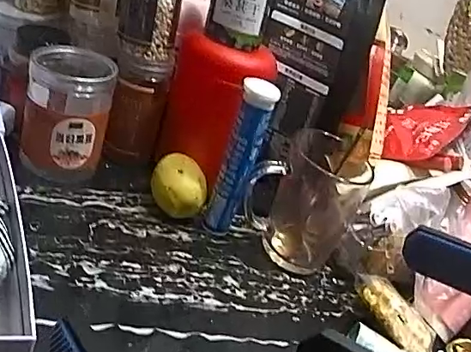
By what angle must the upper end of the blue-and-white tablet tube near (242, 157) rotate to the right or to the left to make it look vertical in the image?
turn it 18 degrees left

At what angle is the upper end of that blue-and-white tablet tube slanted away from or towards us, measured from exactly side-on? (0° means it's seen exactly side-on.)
26 degrees towards

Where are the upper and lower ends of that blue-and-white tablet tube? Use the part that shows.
(264, 79) and (215, 233)

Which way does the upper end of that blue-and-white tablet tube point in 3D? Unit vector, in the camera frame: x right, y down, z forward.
[0.30, -0.84, -0.46]

